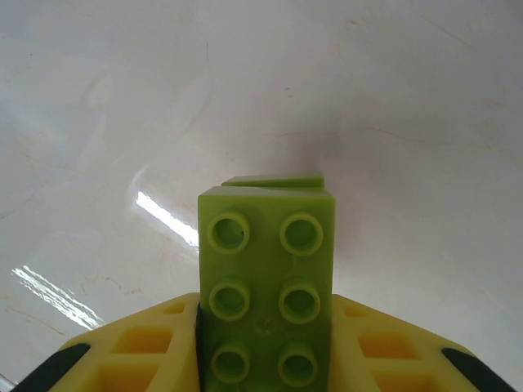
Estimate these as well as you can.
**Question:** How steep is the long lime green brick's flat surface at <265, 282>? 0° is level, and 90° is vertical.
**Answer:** 6°

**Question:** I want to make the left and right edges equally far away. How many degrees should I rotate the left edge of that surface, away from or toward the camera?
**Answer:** turn it 3° toward the camera

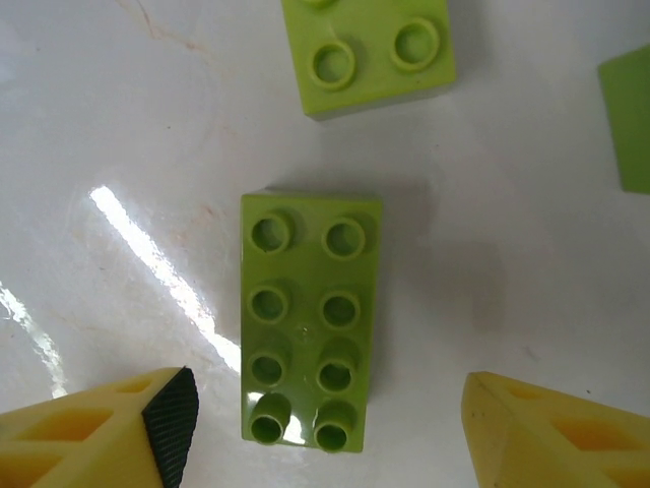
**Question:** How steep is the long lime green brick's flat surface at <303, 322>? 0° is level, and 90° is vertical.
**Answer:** 0°

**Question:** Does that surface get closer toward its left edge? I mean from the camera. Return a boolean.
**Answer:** false

